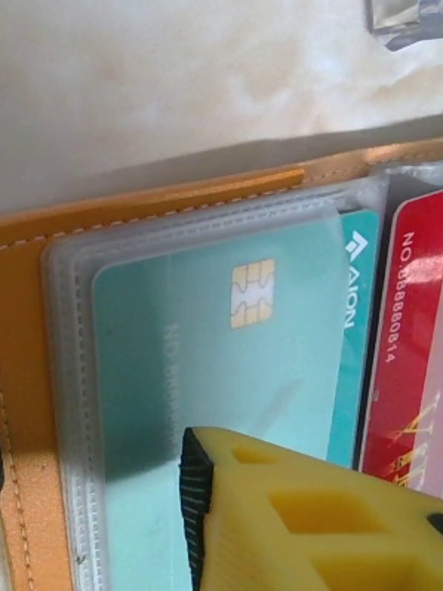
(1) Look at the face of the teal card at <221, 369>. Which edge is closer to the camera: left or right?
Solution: Left
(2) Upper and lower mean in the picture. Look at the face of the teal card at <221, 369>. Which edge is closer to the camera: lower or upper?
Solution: Upper
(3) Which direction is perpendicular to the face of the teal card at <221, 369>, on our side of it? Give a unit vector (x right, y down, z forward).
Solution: (0.56, 0.38, -0.73)
